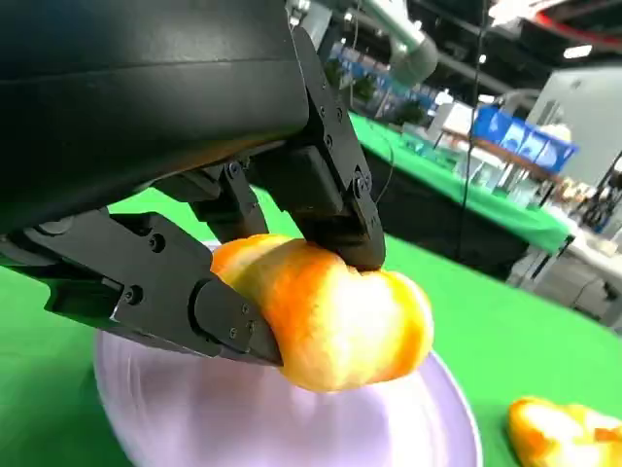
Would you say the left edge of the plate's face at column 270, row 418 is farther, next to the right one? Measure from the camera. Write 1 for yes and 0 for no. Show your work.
Normal (right, down, forward): [0.39, -0.85, -0.36]
Result: 0
